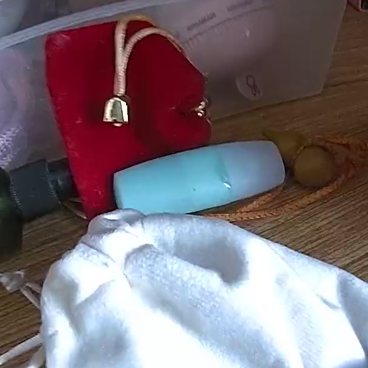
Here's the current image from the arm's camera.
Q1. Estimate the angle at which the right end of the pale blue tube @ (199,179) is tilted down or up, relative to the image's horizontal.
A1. Up by 13°.

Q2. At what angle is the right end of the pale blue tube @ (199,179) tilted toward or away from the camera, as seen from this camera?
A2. Away from the camera by 25°.

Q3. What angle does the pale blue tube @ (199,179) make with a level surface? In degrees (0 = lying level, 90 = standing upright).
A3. 10°.

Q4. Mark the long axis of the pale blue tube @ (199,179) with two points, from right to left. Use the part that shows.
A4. (284,160) and (115,199)

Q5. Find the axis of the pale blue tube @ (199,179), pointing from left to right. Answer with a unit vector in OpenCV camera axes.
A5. x=0.91, y=-0.21, z=0.36

